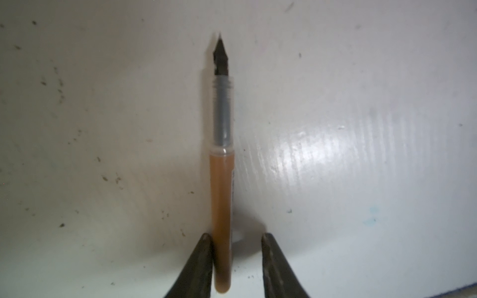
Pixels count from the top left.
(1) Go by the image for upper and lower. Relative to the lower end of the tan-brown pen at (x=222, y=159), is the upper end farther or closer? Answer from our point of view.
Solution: closer
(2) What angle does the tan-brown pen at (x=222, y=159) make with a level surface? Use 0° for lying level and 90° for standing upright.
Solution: 4 deg
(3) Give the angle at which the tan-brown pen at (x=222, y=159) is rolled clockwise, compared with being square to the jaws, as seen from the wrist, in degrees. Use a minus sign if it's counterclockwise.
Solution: 1
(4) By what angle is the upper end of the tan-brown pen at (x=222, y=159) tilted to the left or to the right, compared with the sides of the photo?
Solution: 0 deg
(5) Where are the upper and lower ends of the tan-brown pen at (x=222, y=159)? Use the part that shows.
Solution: (x=222, y=36) and (x=222, y=292)
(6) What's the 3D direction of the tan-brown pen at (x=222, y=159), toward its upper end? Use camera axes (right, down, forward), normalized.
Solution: x=0.02, y=-0.98, z=-0.22
